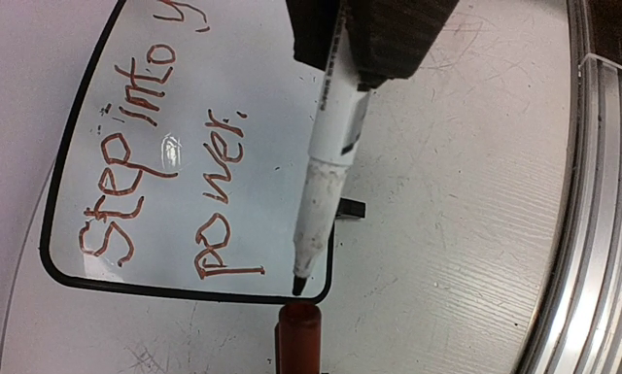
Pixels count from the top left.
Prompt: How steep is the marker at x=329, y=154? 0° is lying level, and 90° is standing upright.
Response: 34 deg

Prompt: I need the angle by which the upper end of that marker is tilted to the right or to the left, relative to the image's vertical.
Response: 11 deg right

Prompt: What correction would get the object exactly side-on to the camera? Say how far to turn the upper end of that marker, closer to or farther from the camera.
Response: turn it 15 deg farther from the camera

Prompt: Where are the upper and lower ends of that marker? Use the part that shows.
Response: x=357, y=12 and x=299, y=296

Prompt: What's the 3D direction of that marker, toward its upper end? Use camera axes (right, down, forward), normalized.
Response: (0.18, -0.93, -0.32)

